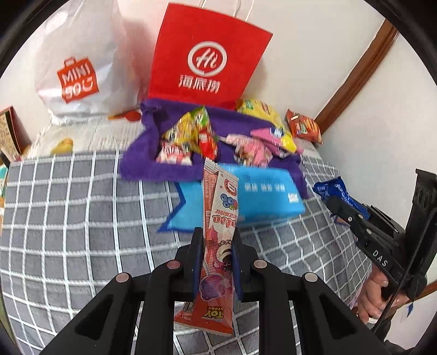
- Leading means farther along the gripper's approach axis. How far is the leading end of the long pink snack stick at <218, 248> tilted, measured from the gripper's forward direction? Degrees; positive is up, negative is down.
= 50
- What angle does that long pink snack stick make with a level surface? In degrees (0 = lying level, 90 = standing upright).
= 11°
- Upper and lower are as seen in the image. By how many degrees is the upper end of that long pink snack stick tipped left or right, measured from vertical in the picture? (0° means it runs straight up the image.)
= right by 4°
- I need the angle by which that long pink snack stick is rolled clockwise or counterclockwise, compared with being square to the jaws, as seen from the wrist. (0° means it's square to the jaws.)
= clockwise by 5°
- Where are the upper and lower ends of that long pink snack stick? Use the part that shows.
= <223, 160> and <212, 334>
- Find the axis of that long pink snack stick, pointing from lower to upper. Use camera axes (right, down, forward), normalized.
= (0.06, -0.87, 0.49)
